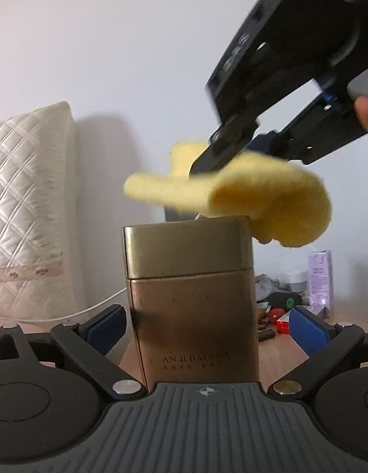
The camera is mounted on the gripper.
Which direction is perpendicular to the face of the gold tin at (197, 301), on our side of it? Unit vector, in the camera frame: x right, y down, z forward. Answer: x=-0.11, y=-0.07, z=-0.99
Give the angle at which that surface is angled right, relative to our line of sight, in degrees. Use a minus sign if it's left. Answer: -4
